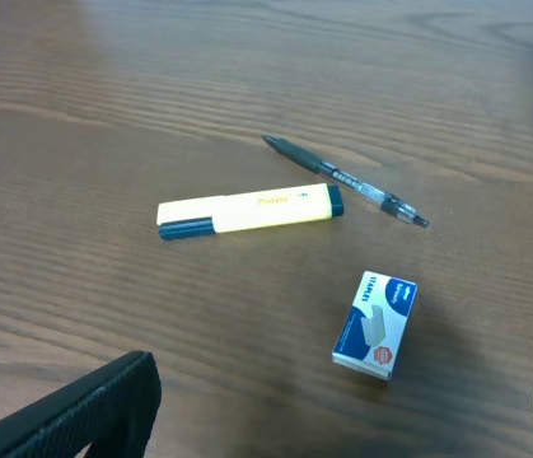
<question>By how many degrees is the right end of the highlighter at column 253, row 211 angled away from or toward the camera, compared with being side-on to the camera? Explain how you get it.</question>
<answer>Ends: right column 342, row 199; left column 157, row 223
Axis, left to right (right, down, forward): x=0.99, y=-0.13, z=-0.03
Result: 3° toward.</answer>
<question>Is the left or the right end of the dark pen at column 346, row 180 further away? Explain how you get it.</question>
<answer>Ends: left column 262, row 136; right column 429, row 223
Axis, right to left (right, down, forward): x=-0.73, y=-0.47, z=0.50
Result: Left.</answer>
